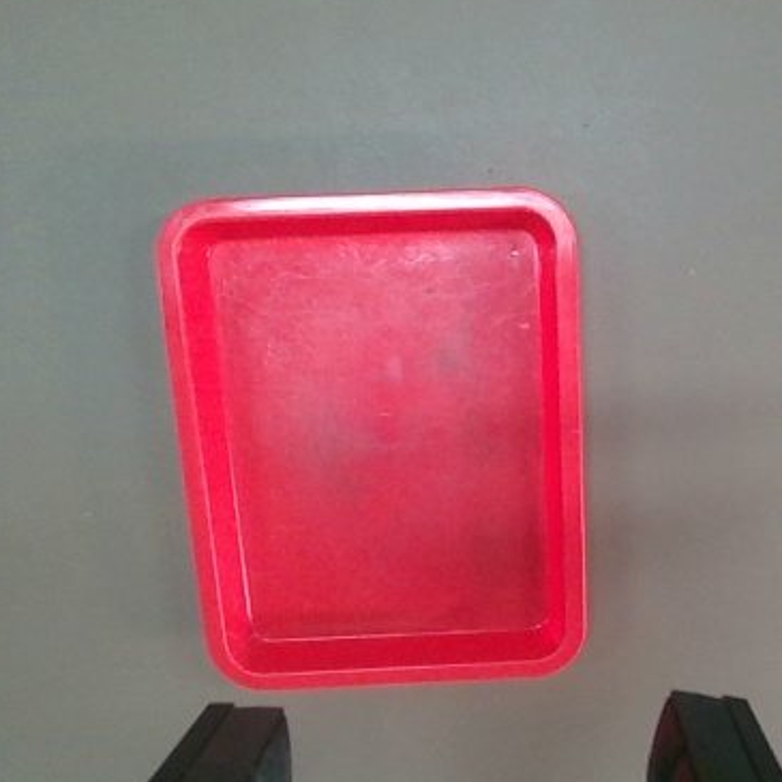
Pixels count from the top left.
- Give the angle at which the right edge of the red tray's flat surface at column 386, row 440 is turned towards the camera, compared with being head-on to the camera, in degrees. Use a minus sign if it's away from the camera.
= 7
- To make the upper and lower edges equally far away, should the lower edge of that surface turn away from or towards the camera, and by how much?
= Turn it towards the camera by 12 deg
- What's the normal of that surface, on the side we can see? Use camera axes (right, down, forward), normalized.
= [-0.12, 0.15, -0.98]
